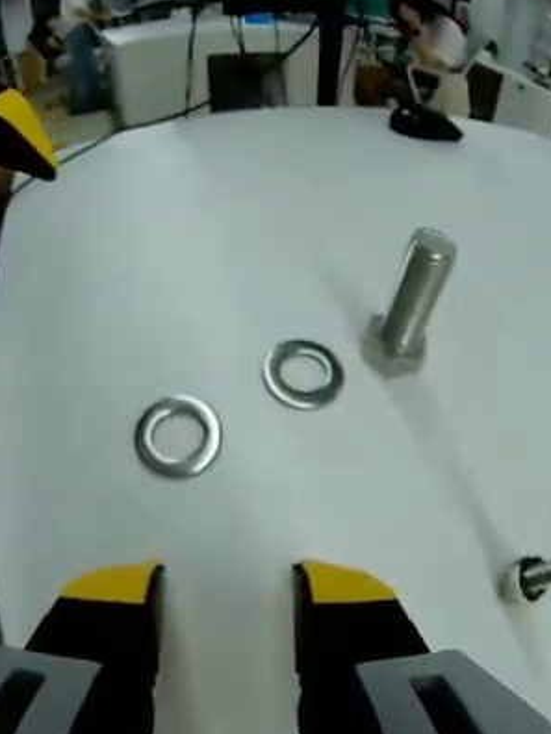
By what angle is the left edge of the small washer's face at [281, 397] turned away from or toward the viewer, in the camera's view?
Toward by 5°.
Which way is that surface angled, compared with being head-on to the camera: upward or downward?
Up.
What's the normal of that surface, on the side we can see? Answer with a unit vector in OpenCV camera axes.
[0.06, -0.59, -0.80]
